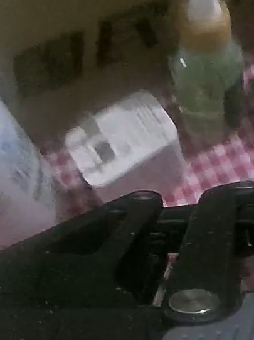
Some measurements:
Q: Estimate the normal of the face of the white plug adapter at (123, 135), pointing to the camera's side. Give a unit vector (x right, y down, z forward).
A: (-0.14, -0.34, -0.93)
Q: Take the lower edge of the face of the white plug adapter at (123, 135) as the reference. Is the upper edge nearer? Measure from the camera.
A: No.
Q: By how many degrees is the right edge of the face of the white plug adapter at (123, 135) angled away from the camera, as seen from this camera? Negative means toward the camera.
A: -9
